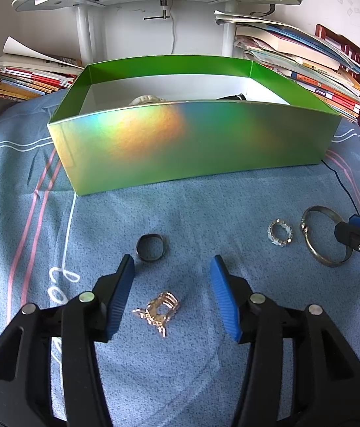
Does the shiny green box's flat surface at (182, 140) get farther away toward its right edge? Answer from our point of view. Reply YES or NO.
YES
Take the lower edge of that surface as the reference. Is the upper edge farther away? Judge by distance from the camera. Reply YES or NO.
NO
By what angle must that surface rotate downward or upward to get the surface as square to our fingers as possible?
Turn it up by 38°
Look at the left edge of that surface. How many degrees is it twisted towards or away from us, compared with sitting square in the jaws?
Towards by 12°
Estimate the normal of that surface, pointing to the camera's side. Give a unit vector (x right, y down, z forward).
(0.24, 0.80, -0.55)
